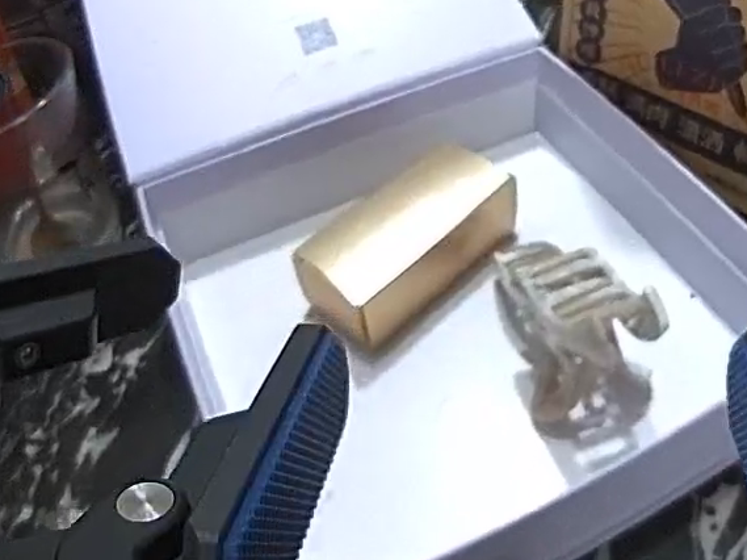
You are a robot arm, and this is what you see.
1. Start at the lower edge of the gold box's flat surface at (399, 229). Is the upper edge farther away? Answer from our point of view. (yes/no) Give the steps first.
Normal (right, down, forward): [-0.09, -0.62, -0.78]
Result: yes
